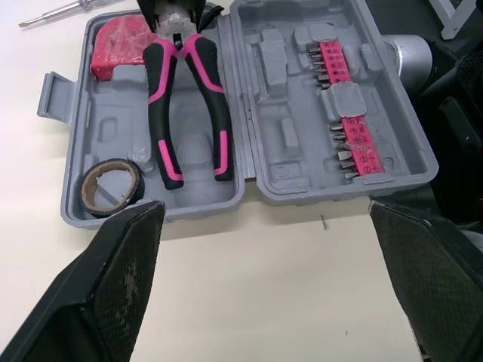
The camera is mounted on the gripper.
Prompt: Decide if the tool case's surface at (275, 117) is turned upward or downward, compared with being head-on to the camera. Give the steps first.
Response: Normal (right, down, forward): (-0.04, -0.38, -0.92)
Result: Upward.

